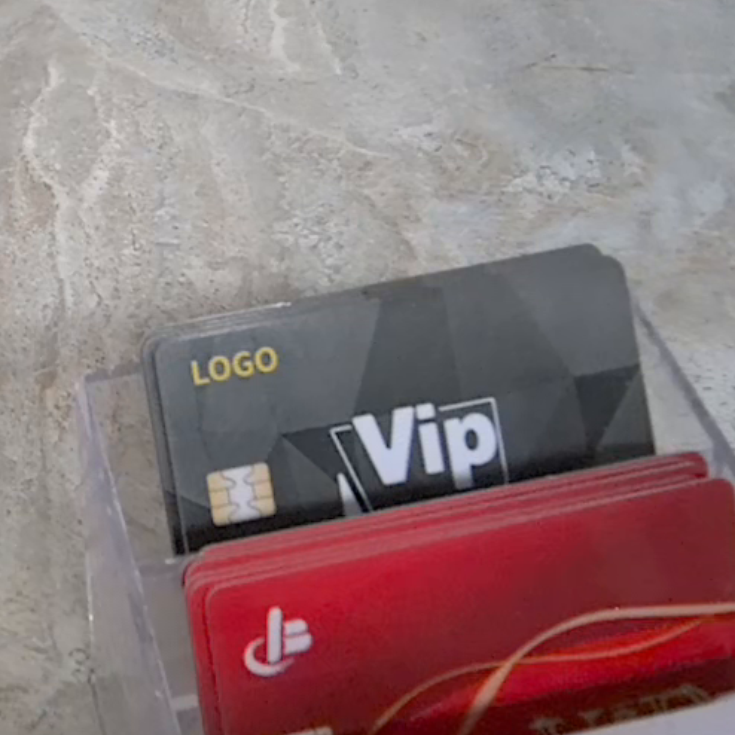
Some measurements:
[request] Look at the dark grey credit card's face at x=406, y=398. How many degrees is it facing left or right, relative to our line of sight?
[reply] Right by 27 deg
